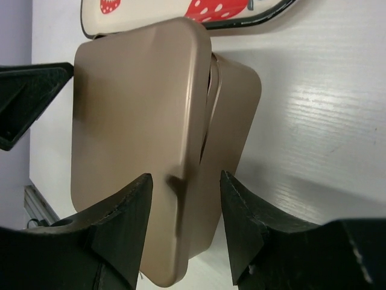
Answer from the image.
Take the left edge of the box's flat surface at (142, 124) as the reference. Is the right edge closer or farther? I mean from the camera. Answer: closer
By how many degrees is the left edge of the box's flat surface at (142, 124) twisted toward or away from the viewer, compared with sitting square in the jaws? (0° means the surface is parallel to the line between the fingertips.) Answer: 43 degrees away
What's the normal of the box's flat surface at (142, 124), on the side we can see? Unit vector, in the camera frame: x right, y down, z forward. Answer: x=-0.69, y=0.04, z=-0.72
